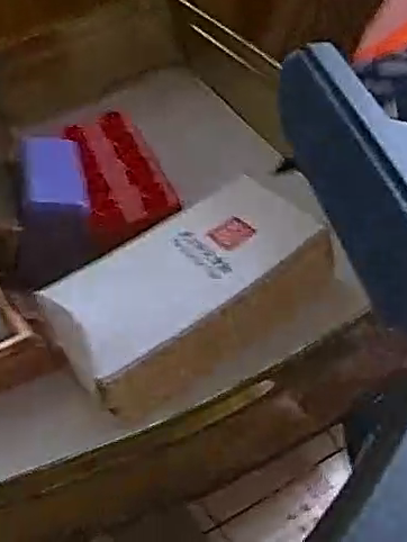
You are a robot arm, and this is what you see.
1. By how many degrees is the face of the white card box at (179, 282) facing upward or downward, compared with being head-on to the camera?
up by 37°
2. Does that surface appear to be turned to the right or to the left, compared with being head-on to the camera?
left
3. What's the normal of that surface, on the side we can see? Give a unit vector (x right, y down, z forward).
(-0.15, -0.61, -0.78)
